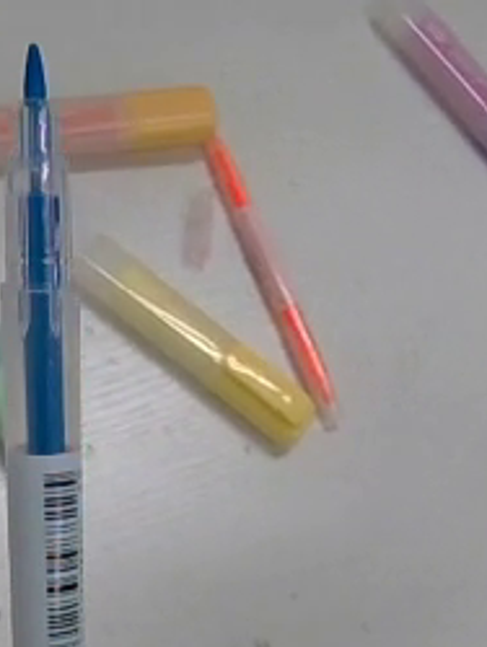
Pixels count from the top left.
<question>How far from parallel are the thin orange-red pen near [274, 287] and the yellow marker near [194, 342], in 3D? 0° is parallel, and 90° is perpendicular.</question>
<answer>29°</answer>
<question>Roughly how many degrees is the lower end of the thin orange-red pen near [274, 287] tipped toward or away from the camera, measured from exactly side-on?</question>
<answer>toward by 18°</answer>
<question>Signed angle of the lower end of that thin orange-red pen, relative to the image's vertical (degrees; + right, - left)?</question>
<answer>24</answer>
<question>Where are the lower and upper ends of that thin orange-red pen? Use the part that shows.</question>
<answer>[337, 427] and [208, 139]</answer>
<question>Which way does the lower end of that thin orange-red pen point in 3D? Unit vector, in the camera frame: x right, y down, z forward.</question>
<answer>[0.41, 0.87, -0.28]</answer>
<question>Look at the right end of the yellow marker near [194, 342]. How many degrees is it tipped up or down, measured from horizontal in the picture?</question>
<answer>down by 39°</answer>
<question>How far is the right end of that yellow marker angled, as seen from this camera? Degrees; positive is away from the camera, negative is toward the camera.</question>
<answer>-7</answer>
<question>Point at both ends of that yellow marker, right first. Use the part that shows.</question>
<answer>[306, 432] and [80, 251]</answer>
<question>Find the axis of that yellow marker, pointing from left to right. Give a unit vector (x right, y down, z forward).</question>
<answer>[0.78, 0.61, -0.09]</answer>
